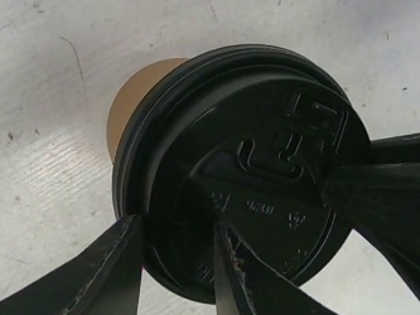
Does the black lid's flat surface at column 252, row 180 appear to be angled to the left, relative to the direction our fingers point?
Nope.
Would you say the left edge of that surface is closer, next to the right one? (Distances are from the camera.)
Yep.
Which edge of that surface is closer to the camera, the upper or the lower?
The upper edge.
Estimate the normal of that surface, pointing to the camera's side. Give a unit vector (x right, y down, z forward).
x=0.32, y=0.30, z=-0.90
